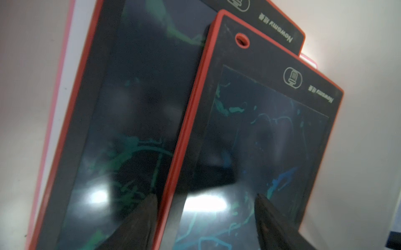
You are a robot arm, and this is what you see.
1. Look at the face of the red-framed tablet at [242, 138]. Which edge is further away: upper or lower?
The lower edge
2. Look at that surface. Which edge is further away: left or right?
The right edge
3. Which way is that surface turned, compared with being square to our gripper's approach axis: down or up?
Up
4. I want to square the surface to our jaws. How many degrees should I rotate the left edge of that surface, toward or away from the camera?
Turn it 21 deg away from the camera
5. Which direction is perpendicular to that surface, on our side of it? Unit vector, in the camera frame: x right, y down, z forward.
x=0.35, y=0.16, z=-0.92
